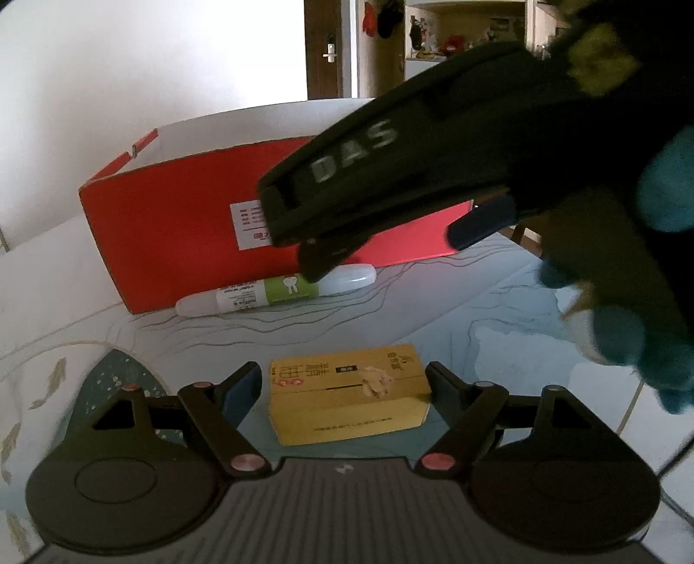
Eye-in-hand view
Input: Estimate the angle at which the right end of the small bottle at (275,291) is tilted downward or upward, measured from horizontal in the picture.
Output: 9° upward
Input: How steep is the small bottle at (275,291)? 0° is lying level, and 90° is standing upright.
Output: 0°
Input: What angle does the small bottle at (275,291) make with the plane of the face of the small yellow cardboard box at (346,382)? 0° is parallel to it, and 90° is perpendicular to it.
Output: 0°
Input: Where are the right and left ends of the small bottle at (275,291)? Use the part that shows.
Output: (376,276) and (175,307)
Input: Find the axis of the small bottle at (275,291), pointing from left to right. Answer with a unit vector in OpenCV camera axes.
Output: (0.97, -0.15, 0.18)
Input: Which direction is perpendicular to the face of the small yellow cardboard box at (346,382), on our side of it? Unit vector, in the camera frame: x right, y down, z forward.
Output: (0.00, -0.76, -0.65)
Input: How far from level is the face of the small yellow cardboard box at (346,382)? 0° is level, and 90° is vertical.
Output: 3°
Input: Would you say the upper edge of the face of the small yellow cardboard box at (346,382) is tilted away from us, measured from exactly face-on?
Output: Yes
